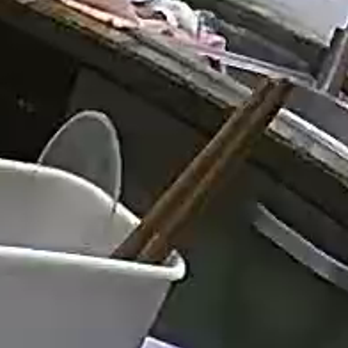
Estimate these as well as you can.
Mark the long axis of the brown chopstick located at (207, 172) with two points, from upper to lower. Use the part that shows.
(287, 79) and (126, 267)
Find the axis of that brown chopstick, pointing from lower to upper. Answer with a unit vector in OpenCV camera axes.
[0.64, -0.77, -0.05]
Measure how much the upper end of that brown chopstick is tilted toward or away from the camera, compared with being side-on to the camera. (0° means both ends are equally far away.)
2° toward
